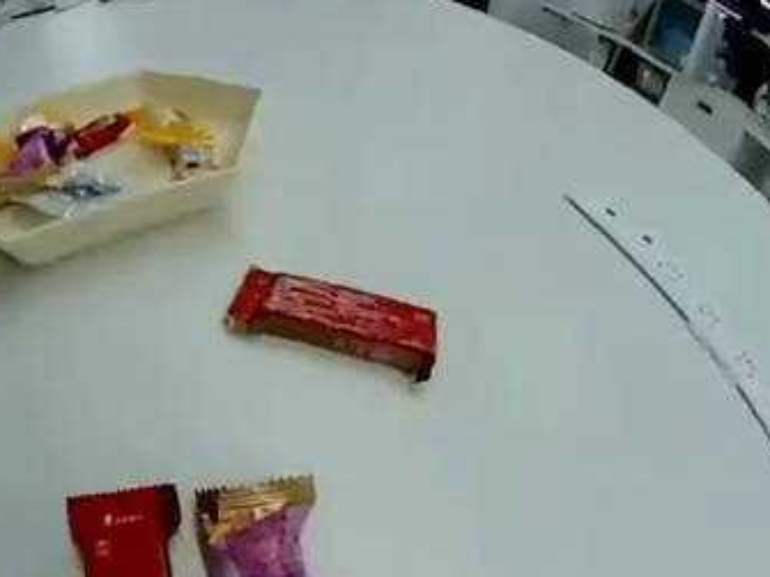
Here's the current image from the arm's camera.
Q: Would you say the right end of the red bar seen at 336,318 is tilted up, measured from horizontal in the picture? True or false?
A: False
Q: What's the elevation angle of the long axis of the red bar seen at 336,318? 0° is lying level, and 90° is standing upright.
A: 2°
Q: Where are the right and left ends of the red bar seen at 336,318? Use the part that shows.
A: 439,346 and 231,293
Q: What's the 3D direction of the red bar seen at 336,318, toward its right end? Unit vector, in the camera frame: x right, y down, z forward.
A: (0.97, 0.25, -0.05)
